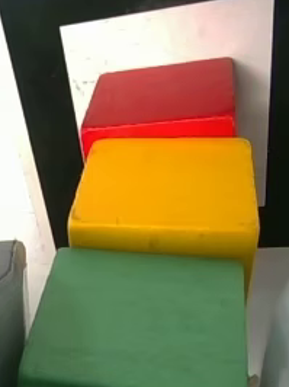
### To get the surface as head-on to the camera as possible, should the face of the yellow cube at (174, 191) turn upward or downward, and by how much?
Turn it 57 degrees down

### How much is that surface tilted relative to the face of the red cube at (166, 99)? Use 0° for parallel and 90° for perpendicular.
5 degrees

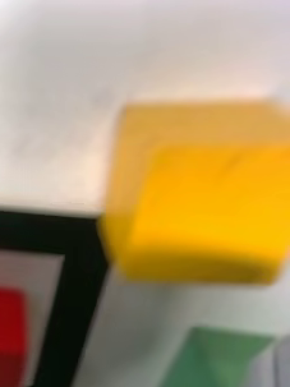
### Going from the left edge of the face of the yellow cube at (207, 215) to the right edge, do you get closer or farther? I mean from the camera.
Farther

